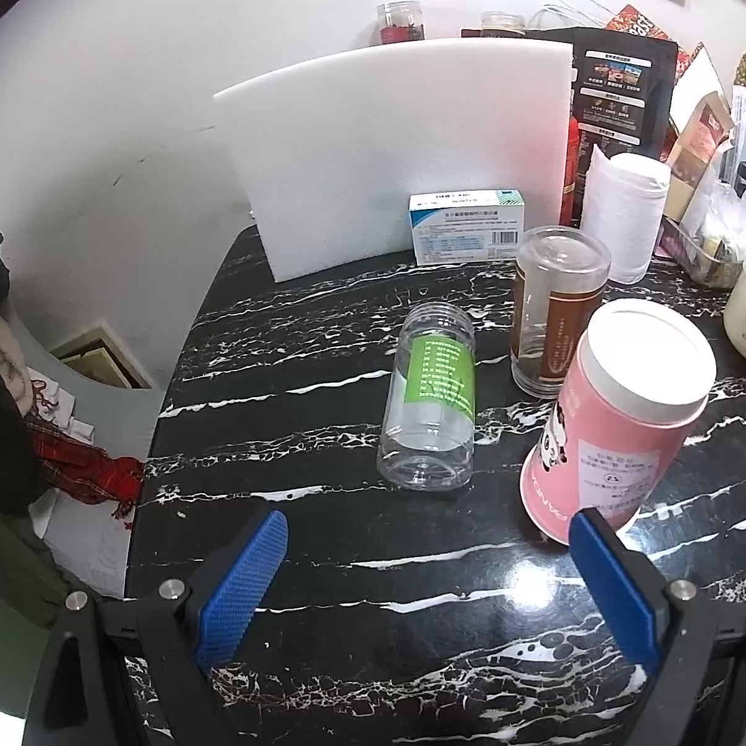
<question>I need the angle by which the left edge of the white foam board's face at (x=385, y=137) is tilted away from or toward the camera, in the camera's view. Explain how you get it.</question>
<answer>Normal (right, down, forward): [-0.02, 0.78, -0.63]
Result: 2° away</answer>
